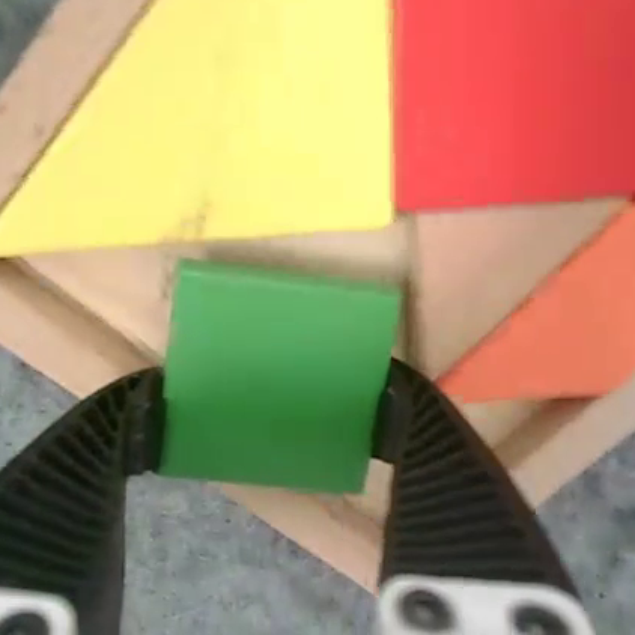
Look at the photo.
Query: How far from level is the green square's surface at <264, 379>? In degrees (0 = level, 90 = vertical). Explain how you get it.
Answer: Normal (right, down, forward): [0.07, 0.35, -0.93]
Up: [0.10, 0.44, -0.89]
Result: 6 degrees
